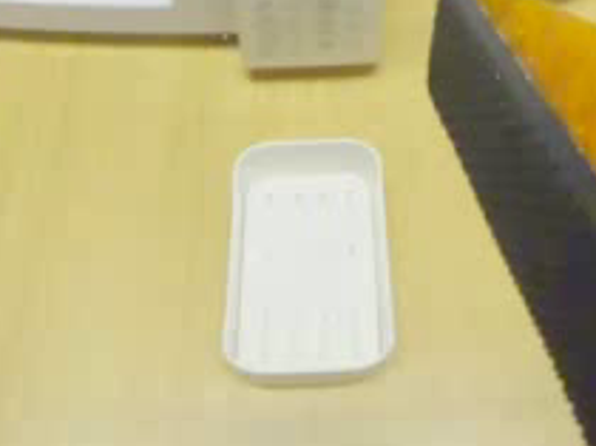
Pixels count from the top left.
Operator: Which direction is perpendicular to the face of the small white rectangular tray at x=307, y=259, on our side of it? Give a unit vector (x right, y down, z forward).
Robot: [-0.01, -0.46, -0.89]
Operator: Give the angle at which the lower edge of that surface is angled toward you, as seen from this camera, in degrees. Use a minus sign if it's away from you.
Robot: 25
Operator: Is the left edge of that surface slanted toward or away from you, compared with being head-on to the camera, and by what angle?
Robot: 0°
